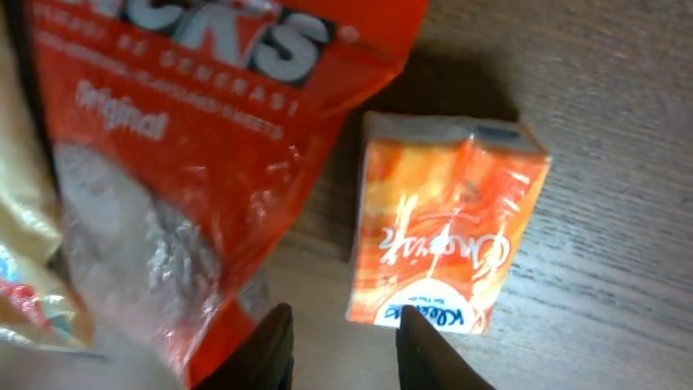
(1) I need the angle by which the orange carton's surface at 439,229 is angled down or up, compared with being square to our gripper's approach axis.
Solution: down by 5°
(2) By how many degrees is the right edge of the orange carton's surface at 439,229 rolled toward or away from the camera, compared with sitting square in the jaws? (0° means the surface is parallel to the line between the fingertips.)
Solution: toward by 2°
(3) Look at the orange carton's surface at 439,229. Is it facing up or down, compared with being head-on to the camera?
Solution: down
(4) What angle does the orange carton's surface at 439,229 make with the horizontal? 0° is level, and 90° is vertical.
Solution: 5°
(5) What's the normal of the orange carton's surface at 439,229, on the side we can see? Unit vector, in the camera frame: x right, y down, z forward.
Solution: x=-0.04, y=0.49, z=-0.87
